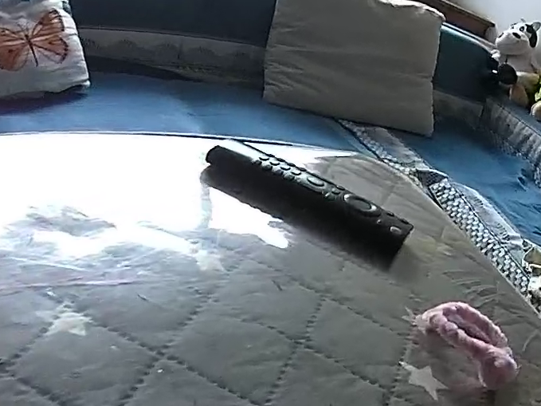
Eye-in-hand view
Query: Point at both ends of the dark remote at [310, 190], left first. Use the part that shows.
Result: [211, 146] and [407, 238]
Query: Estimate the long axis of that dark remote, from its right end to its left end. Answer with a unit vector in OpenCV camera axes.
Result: x=-0.87, y=-0.42, z=0.25
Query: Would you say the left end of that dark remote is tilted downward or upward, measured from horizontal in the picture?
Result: upward
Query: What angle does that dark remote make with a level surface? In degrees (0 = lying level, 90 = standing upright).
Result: 1 deg
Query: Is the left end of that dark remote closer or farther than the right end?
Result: farther
